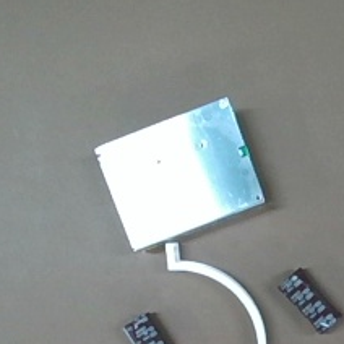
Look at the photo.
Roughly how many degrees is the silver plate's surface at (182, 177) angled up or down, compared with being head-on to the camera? 7 deg up.
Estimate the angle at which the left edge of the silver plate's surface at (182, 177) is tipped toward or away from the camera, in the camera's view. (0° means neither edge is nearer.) 9 deg away.
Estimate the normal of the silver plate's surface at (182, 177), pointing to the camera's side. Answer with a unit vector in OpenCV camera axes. [-0.18, -0.12, -0.98]
